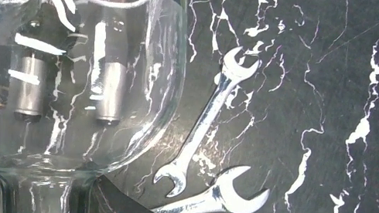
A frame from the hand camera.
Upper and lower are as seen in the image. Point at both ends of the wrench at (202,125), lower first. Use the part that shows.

(162,194) and (246,49)

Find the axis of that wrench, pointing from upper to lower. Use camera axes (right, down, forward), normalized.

[-0.46, 0.86, -0.21]

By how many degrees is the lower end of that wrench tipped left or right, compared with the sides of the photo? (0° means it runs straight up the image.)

left by 30°

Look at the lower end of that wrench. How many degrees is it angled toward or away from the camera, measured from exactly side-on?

toward the camera by 11°

